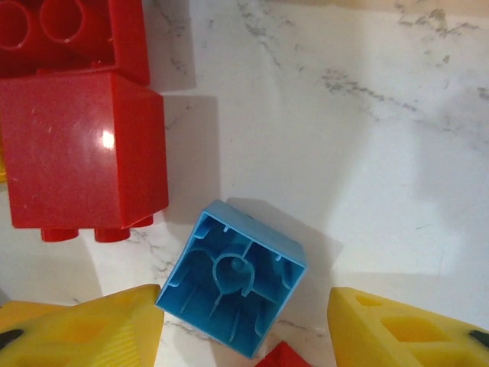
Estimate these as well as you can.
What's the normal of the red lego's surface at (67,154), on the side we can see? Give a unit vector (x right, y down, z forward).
x=-0.12, y=0.10, z=-0.99
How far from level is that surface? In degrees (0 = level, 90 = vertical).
0°.
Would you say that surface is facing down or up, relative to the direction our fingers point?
Up.
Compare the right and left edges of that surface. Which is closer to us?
Right.
